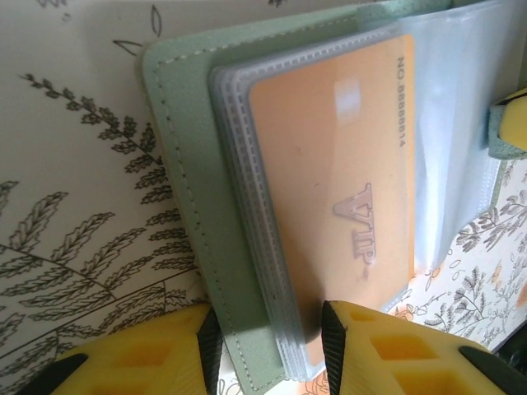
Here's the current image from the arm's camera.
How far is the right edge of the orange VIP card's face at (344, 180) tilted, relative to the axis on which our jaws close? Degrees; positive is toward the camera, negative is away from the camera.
-33
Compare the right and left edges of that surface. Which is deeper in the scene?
The right edge
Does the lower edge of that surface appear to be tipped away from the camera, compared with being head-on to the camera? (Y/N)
Y
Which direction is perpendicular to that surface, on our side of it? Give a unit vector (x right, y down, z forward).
[0.54, 0.27, -0.80]
